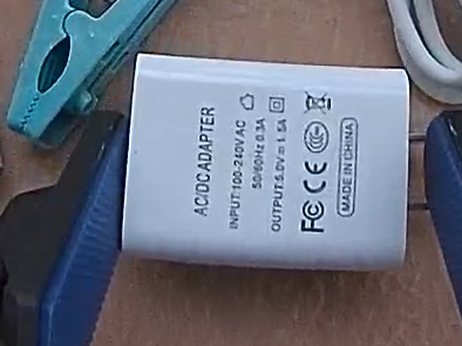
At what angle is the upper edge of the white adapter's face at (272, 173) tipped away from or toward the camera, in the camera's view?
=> 7 degrees away
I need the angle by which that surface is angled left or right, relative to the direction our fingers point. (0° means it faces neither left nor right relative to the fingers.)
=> 2 degrees right
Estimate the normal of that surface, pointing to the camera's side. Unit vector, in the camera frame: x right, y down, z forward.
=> [-0.03, -0.12, -0.99]
